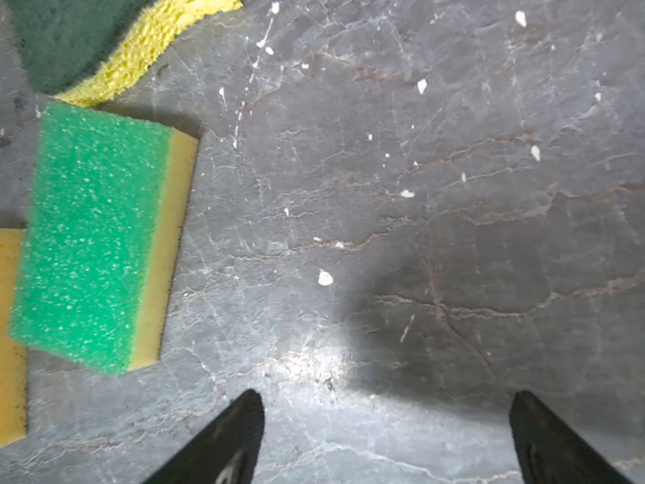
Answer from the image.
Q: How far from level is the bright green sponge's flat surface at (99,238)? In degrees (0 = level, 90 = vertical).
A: 1°
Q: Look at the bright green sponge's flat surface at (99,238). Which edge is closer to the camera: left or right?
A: right
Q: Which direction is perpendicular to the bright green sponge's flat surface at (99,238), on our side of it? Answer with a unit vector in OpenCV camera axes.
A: (-0.35, 0.00, -0.94)
